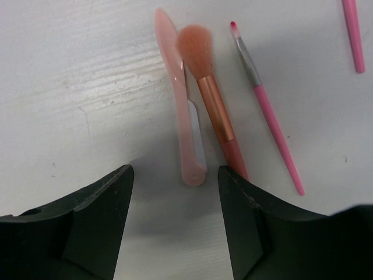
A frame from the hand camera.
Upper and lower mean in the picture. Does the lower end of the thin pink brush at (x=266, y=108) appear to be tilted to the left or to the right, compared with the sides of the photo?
right
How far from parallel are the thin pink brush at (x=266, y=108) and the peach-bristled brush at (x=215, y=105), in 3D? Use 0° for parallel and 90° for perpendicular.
6°
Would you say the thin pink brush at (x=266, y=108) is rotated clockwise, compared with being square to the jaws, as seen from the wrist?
no
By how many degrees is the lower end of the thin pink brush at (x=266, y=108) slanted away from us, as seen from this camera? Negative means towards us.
16
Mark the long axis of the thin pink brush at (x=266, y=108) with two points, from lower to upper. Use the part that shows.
(x=302, y=195) and (x=230, y=22)
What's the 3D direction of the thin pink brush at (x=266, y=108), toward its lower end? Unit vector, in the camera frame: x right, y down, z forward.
[0.45, 0.86, 0.22]
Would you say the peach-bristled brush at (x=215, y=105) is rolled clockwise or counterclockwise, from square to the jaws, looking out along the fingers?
CCW
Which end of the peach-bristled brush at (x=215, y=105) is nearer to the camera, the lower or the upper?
upper
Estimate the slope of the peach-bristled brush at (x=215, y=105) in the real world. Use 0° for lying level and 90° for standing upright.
1°
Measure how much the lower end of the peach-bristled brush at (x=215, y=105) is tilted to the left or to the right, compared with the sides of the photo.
right by 19°
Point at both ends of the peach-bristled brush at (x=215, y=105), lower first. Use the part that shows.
(x=241, y=180) and (x=187, y=26)
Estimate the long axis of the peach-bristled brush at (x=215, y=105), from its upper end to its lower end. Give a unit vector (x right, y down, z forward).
[0.36, 0.90, 0.24]
